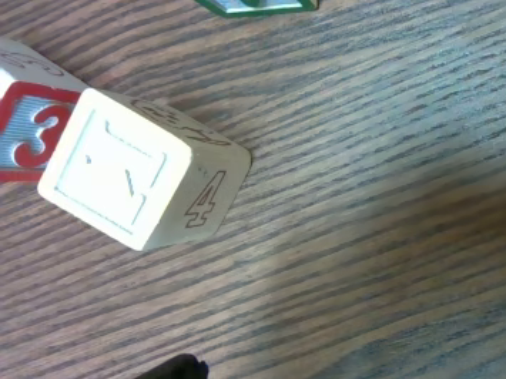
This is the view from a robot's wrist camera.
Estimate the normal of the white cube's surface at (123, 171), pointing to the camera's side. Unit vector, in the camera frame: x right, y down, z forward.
x=-0.44, y=0.04, z=-0.90

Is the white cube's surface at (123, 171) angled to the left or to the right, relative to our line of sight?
To the left.

